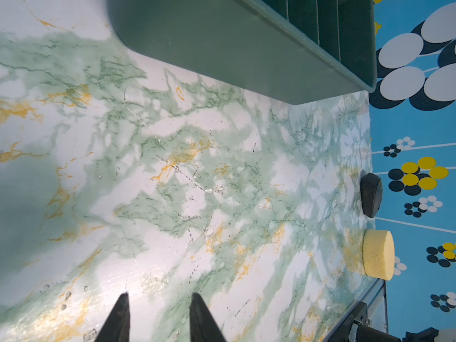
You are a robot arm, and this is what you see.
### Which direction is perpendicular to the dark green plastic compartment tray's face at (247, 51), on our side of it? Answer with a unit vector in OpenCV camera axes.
(-0.04, 1.00, 0.05)

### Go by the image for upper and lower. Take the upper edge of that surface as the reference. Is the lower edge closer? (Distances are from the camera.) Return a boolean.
false

